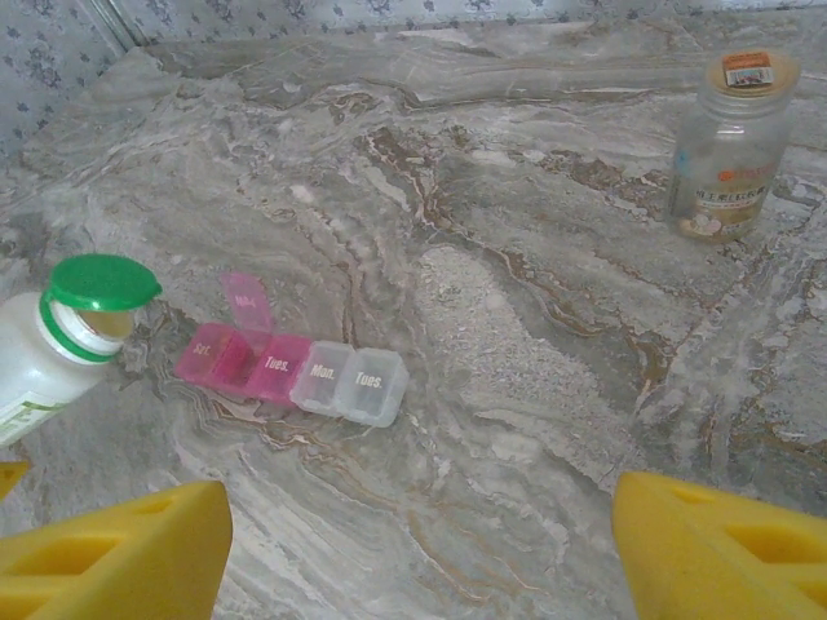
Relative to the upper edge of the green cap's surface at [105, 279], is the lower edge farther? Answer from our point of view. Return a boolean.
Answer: false
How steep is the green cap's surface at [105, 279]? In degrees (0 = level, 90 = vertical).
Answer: 40°
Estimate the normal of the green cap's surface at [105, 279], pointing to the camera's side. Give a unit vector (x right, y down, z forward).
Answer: (0.33, -0.82, -0.47)
